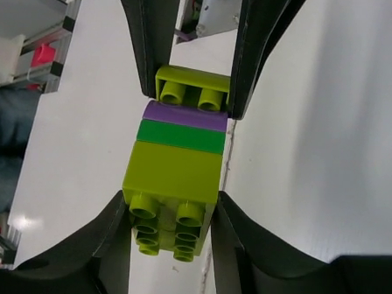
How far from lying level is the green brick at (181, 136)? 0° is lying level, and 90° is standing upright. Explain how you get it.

Ends: right (224, 144); left (138, 129)
Axis, left to right (right, down, forward): x=0.98, y=0.17, z=-0.04
Up: x=-0.67, y=-0.23, z=-0.71
Result: 42 degrees.

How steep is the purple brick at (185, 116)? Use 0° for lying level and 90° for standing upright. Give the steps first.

Ends: right (227, 122); left (144, 109)
Axis, left to right (right, down, forward): x=0.99, y=0.16, z=-0.01
Up: x=-0.67, y=-0.23, z=-0.71
Result: 44 degrees.

